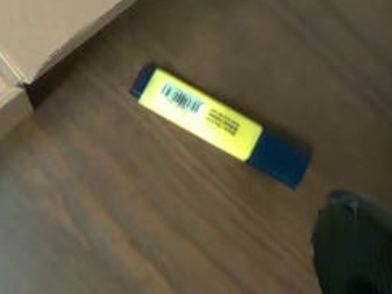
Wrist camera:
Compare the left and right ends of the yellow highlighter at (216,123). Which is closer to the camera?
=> Left
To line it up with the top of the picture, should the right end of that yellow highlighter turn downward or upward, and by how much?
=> Turn it up by 30 deg
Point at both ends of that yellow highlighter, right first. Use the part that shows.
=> (304,174) and (136,77)
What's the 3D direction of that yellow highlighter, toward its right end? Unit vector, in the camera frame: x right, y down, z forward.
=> (0.85, 0.49, 0.16)
